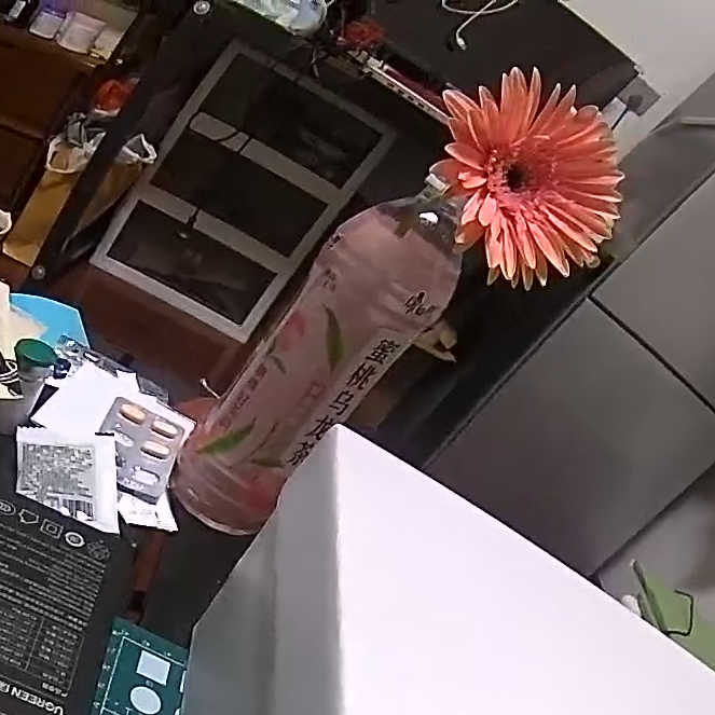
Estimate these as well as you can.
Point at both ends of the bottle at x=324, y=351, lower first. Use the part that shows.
x=200, y=520 and x=459, y=193

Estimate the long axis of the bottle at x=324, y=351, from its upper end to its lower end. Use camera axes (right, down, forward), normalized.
(-0.60, 0.76, 0.25)

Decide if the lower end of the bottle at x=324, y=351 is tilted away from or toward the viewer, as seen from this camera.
away from the viewer

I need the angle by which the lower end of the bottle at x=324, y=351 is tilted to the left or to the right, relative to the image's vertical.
to the left by 39 degrees

